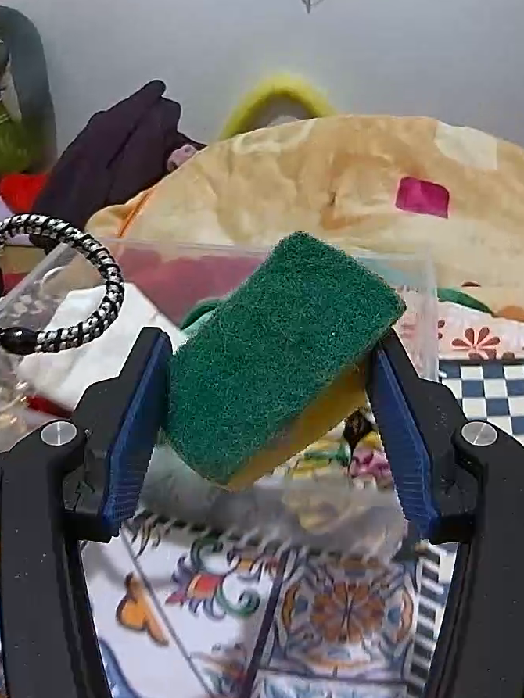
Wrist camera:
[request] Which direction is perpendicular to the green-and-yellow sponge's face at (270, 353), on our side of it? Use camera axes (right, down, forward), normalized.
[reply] x=-0.15, y=-0.28, z=-0.95
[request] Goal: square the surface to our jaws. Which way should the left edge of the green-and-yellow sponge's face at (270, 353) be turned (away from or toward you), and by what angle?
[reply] turn it toward me by 9°
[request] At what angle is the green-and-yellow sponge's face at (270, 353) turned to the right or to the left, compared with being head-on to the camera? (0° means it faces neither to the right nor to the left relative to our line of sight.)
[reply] left by 8°
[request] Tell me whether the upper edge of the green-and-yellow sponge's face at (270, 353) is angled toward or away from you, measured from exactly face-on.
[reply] away
